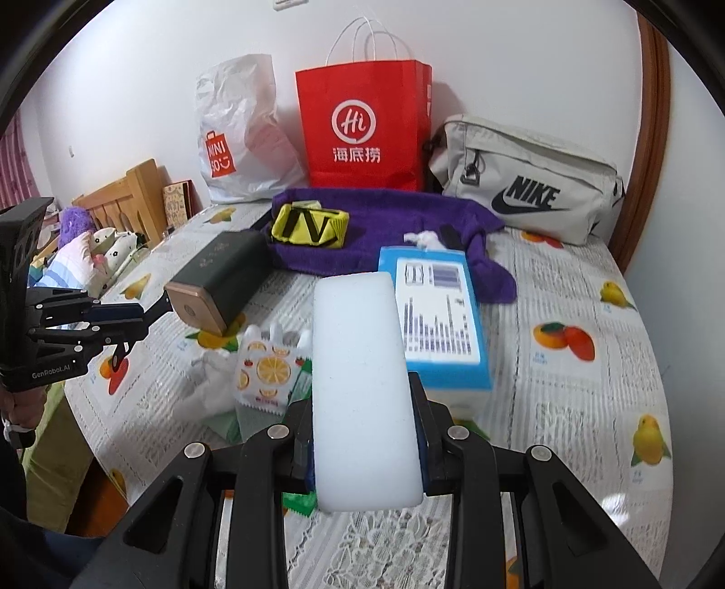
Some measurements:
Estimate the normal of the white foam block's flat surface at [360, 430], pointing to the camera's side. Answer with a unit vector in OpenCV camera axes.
(-0.03, -0.62, -0.78)

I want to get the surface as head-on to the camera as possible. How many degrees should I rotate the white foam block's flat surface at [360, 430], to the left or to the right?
Turn it 2° to the right.

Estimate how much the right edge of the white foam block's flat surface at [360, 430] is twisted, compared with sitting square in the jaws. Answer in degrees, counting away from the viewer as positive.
-1

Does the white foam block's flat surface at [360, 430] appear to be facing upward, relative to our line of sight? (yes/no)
Yes.

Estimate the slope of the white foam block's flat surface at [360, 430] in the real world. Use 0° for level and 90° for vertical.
9°.

